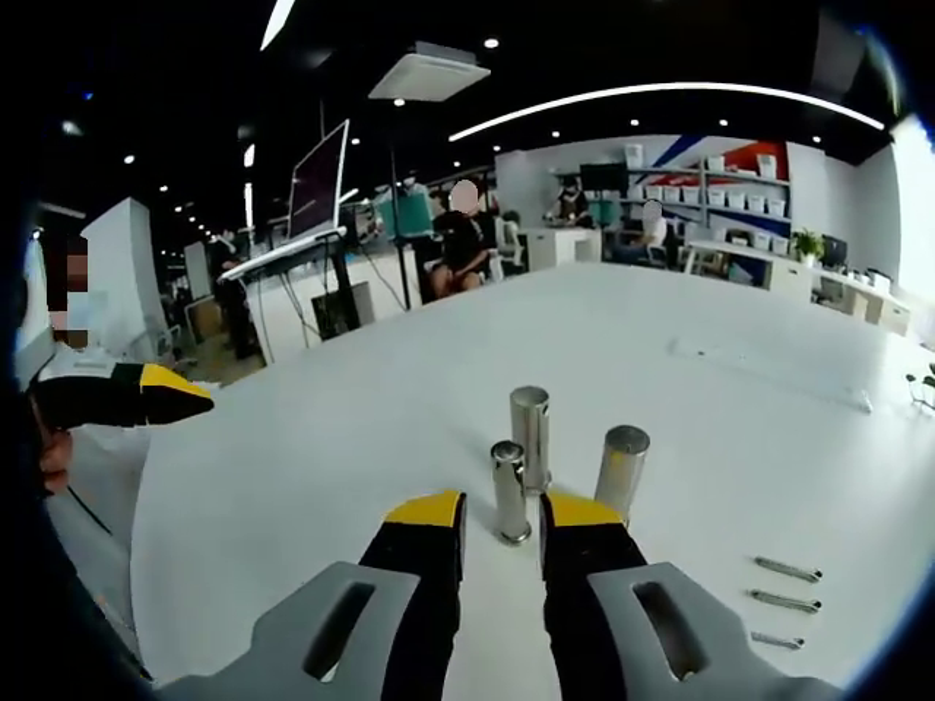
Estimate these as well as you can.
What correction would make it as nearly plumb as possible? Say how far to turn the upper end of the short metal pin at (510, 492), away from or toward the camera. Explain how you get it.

Ends: upper (505, 440); lower (514, 544)
Axis, lower to upper (right, down, forward): [-0.13, -0.92, -0.38]
Up: [-0.11, -0.91, -0.39]
Result: 0 degrees

